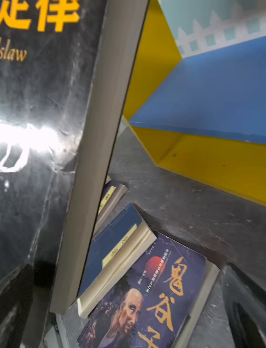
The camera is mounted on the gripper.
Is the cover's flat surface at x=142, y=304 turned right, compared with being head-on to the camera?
no
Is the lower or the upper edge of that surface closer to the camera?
lower
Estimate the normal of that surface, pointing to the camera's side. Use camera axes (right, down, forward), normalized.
(-0.60, -0.63, -0.50)
